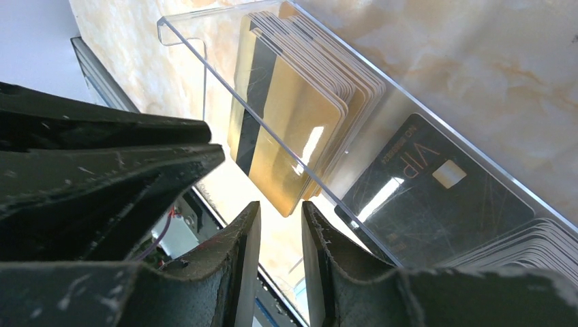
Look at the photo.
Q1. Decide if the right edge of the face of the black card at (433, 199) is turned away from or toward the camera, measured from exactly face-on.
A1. Toward the camera

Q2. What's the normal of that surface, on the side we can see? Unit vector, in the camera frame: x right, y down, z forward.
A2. (-0.72, 0.42, -0.55)

